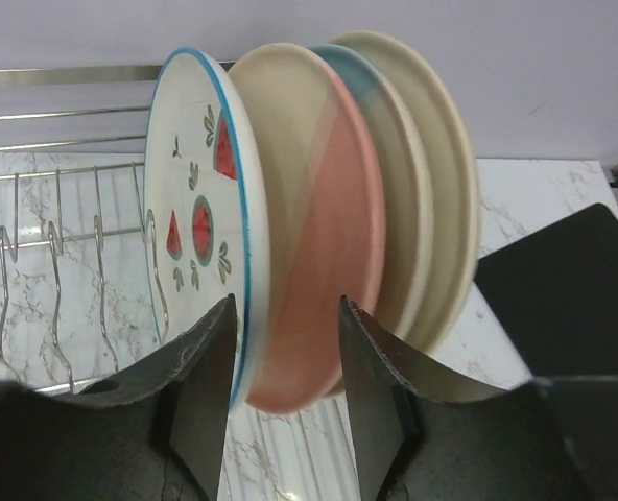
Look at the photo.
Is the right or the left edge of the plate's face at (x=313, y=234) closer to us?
right
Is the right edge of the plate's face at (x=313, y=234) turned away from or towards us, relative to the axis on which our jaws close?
towards
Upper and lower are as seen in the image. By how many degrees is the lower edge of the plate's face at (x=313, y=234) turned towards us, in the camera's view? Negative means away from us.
0
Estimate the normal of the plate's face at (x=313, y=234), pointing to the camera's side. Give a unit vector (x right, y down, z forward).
[-0.81, 0.02, -0.59]
